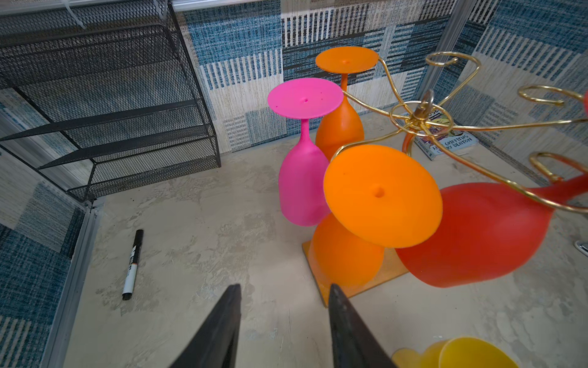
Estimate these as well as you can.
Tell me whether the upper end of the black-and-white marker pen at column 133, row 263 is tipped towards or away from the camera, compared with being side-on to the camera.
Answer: away
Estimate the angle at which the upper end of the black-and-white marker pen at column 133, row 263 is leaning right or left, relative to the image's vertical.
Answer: right by 11 degrees
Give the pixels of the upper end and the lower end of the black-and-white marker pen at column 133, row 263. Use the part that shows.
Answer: column 140, row 229 and column 126, row 300
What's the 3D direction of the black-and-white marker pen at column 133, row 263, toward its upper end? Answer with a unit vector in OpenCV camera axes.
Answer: [-0.31, -0.72, 0.62]
